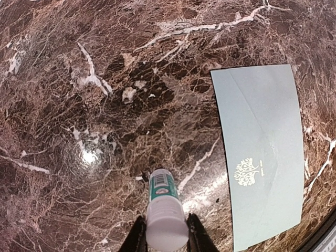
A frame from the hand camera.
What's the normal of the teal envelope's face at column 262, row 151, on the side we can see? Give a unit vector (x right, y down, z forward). (0.04, 0.05, -1.00)
